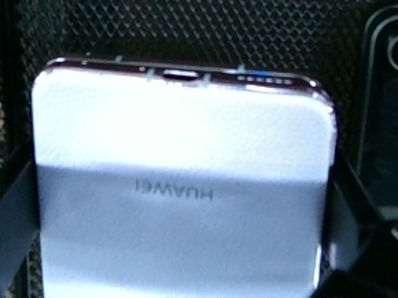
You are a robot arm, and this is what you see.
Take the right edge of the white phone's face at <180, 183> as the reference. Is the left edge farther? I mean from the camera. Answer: Yes.
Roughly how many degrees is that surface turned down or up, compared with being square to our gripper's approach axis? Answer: Down by 5 degrees.
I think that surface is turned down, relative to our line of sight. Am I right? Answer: Yes.
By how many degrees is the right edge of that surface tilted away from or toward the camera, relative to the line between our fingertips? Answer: Toward by 6 degrees.
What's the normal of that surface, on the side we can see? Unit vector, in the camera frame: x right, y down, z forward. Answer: [-0.13, 0.50, -0.86]
